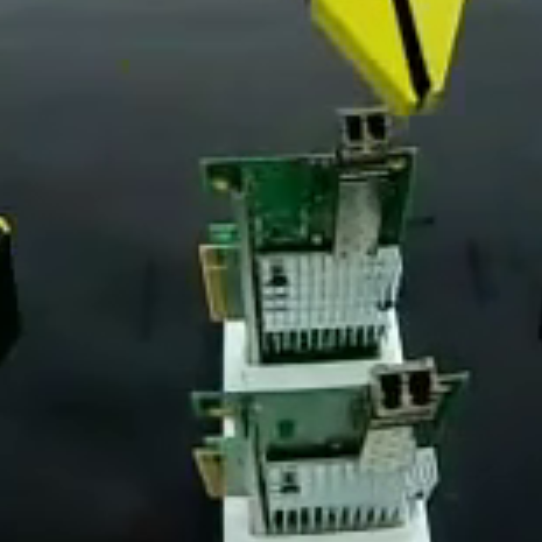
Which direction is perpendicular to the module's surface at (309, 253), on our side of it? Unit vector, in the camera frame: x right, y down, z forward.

x=0.01, y=0.81, z=-0.58

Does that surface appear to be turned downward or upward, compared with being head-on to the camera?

downward

